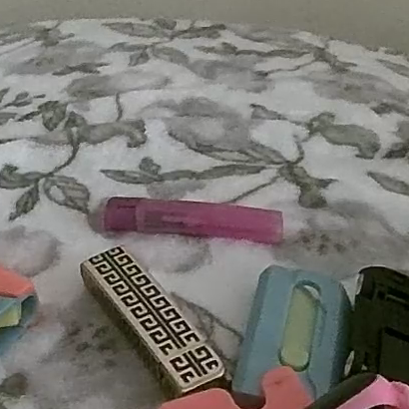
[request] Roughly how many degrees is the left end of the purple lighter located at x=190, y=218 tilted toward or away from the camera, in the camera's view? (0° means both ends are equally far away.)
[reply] away by 2°
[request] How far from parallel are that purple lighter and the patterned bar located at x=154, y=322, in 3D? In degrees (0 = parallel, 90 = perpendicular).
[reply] 53°
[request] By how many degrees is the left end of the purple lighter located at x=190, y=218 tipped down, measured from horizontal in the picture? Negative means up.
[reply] -5
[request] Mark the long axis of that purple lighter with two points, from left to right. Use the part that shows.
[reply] x=99, y=213 and x=282, y=229
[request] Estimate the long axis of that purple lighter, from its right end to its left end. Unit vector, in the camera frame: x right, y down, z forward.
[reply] x=-1.00, y=-0.07, z=0.01
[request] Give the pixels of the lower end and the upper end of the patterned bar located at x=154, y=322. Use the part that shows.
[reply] x=212, y=393 and x=93, y=253
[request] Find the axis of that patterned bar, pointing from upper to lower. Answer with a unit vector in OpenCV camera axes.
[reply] x=0.56, y=0.50, z=-0.66
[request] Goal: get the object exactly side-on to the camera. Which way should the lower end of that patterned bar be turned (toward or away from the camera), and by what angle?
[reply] turn it away from the camera by 37°
